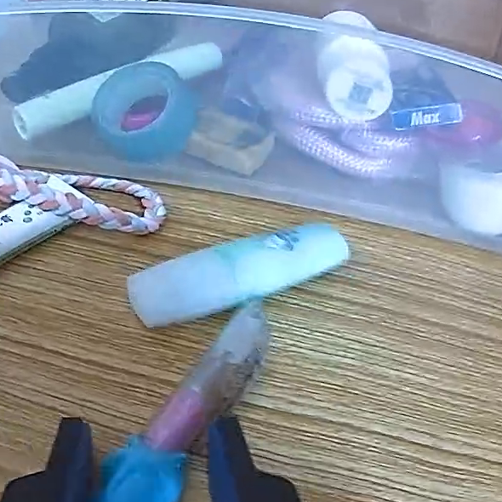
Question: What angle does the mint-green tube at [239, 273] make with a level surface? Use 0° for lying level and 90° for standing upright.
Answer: 2°.

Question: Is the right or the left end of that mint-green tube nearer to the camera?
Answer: Left.

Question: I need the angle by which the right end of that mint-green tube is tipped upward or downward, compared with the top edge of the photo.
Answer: Up by 18°.

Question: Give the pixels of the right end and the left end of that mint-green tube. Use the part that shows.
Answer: [346, 238] and [131, 307]

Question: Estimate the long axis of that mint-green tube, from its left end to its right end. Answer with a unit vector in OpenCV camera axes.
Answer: [0.88, -0.27, 0.39]

